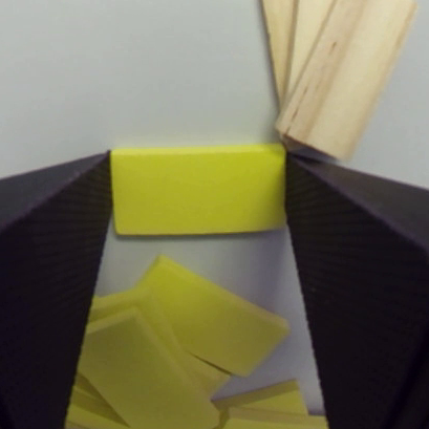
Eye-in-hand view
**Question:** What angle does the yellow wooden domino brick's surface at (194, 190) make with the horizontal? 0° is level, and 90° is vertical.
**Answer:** 1 degree

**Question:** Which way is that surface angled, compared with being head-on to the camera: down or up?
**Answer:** Down

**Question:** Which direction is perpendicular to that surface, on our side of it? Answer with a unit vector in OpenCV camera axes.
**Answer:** (0.02, 0.37, -0.93)

